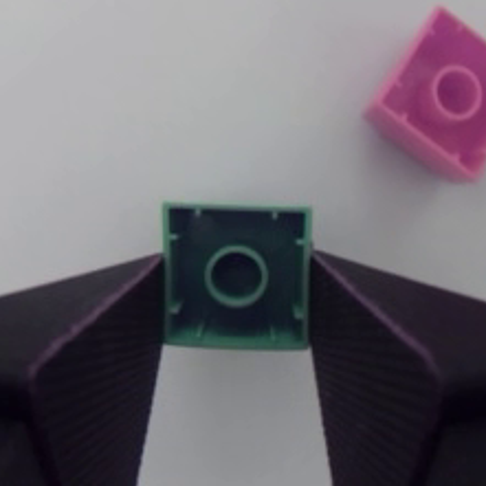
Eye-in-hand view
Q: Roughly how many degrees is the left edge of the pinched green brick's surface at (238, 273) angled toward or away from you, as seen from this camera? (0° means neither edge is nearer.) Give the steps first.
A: Normal (right, down, forward): x=-0.03, y=0.03, z=-1.00
Result: 2° away
